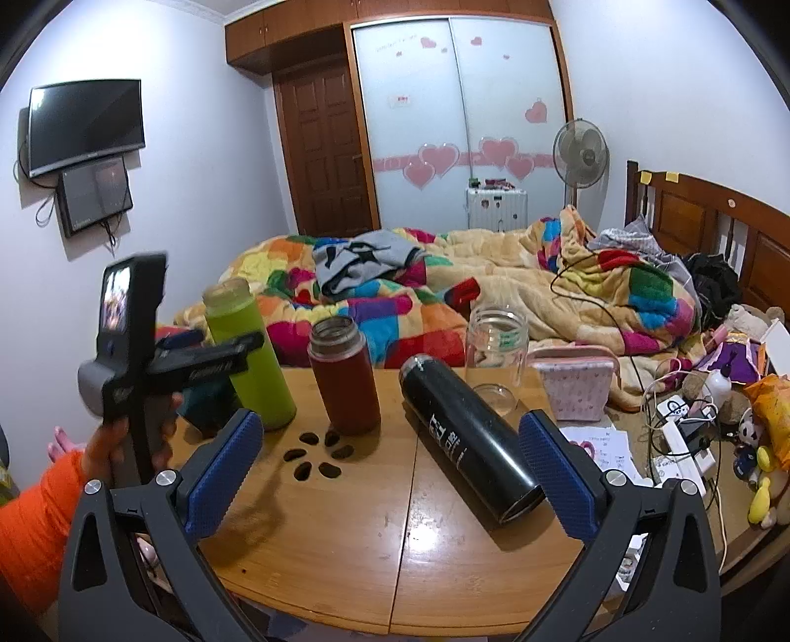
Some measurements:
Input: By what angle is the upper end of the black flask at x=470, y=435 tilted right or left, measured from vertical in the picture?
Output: 36° left
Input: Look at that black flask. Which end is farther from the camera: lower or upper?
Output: upper
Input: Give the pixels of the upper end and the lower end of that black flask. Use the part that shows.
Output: x=412, y=356 and x=527, y=512
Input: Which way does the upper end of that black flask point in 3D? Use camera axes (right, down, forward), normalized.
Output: (-0.34, -0.43, 0.83)
